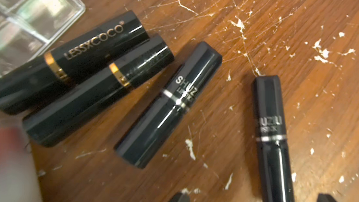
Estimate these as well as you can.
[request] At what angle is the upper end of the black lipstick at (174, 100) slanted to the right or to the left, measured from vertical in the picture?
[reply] to the right by 37 degrees
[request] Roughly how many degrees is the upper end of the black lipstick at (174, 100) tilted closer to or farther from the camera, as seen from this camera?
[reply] farther from the camera by 2 degrees
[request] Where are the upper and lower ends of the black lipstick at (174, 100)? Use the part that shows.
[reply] (213, 48) and (128, 162)
